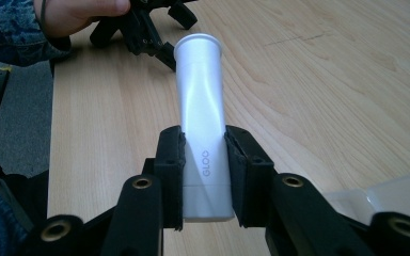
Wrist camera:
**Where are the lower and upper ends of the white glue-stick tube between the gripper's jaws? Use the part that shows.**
x=210, y=221 and x=200, y=34

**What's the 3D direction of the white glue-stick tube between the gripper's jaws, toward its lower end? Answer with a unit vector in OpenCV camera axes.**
x=0.05, y=0.97, z=-0.26

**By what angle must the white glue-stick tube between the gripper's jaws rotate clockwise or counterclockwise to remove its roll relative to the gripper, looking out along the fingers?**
turn it CW by 2°

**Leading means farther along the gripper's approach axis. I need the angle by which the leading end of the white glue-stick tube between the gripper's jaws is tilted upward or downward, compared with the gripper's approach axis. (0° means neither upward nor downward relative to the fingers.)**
up by 57°

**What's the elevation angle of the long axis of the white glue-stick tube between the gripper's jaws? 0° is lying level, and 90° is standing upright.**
20°

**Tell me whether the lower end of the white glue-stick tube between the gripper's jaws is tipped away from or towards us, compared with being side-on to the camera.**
towards

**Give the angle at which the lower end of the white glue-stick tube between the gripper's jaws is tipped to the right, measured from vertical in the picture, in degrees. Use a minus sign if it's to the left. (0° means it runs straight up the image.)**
3

